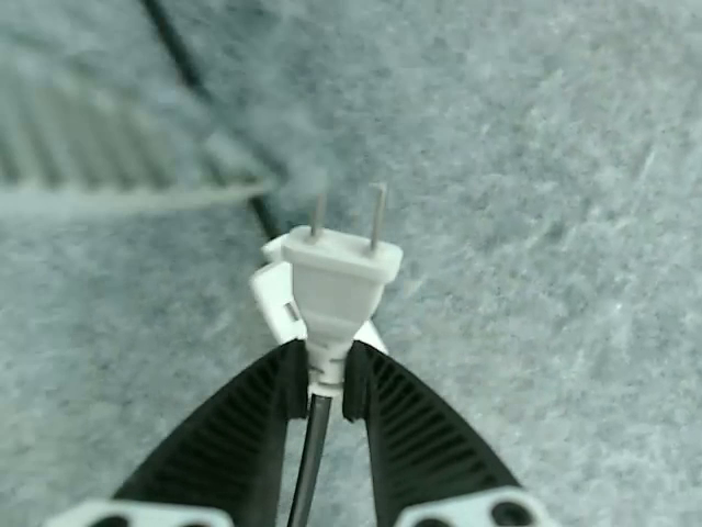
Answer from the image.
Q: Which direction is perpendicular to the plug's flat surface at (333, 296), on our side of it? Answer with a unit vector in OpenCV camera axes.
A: [-0.22, 0.52, -0.83]
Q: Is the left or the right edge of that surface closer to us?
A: right
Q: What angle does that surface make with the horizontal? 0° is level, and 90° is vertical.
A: 36°
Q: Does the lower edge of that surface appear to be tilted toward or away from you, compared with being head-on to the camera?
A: away
